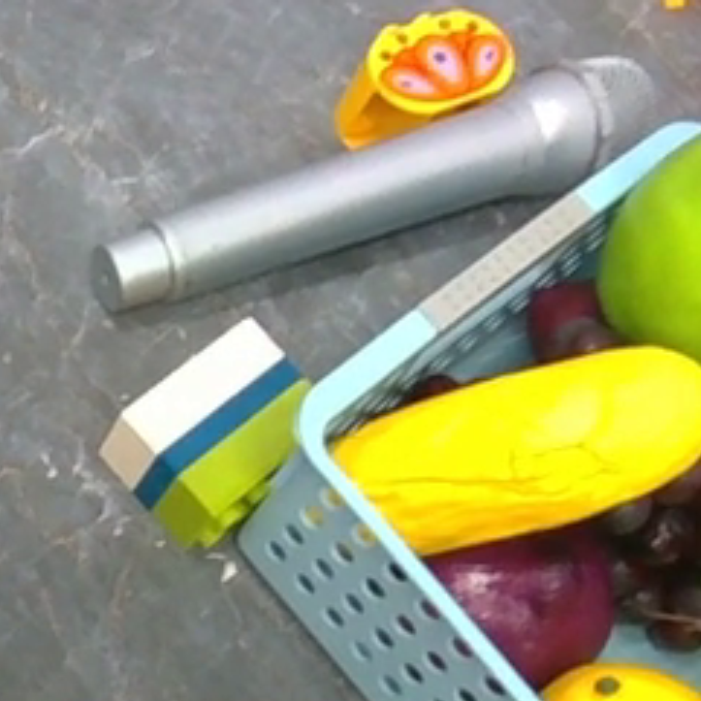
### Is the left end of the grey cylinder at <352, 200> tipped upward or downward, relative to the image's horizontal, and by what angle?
down by 19°

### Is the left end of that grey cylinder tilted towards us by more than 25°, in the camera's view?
yes

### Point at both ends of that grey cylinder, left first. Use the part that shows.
<95, 290> and <654, 94>

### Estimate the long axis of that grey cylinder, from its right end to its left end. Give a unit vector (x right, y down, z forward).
[-0.81, 0.28, -0.52]

